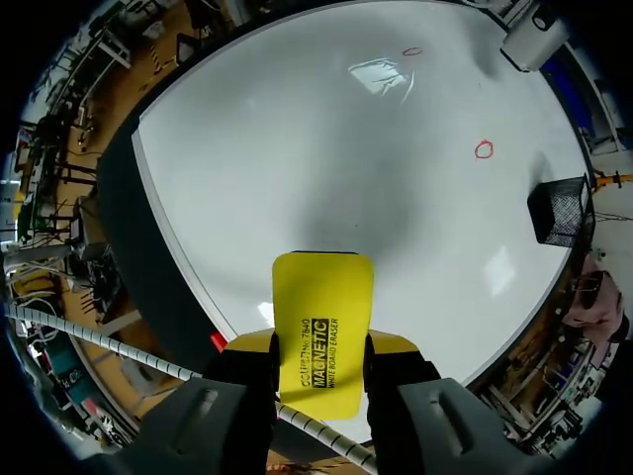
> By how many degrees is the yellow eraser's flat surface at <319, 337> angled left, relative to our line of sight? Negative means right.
1
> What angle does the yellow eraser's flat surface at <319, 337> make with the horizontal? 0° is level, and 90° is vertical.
6 deg.
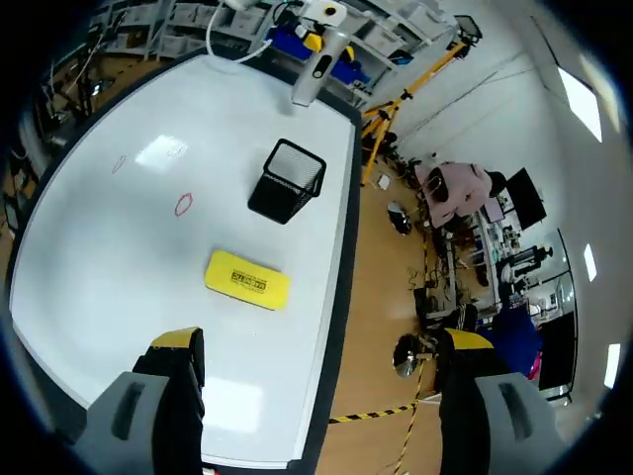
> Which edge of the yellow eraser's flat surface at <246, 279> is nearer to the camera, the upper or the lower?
Lower.
